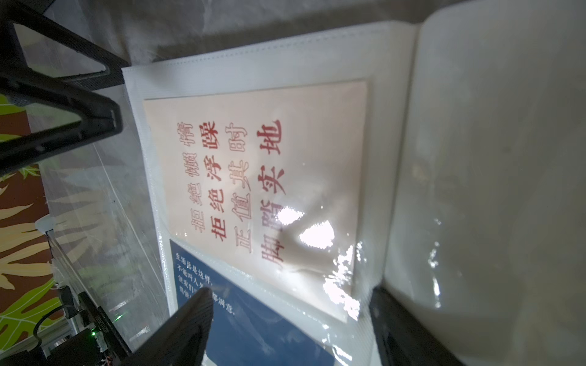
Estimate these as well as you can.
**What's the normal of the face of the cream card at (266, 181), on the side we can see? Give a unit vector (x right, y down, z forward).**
(-0.49, 0.29, -0.82)

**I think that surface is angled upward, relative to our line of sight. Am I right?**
no

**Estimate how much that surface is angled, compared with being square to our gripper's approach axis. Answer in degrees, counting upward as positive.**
7

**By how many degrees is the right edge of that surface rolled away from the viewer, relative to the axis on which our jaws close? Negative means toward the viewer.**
-29

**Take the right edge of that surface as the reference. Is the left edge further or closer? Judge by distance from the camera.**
further

